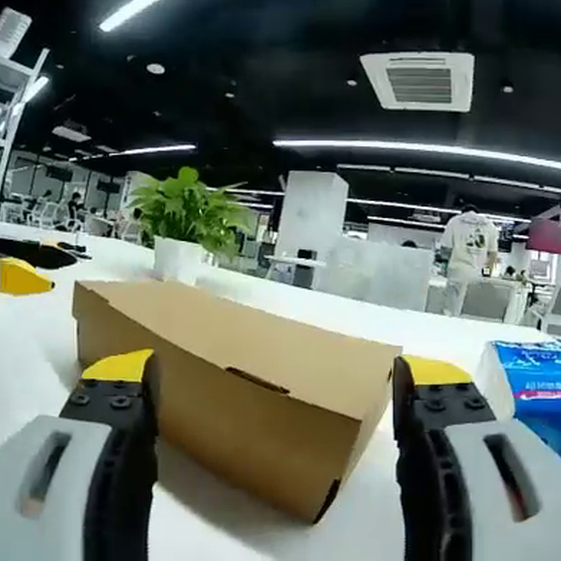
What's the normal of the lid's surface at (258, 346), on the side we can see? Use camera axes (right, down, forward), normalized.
x=0.16, y=-0.98, z=-0.13
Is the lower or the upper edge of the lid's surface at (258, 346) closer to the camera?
Lower.
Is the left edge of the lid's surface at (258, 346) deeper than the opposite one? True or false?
False.
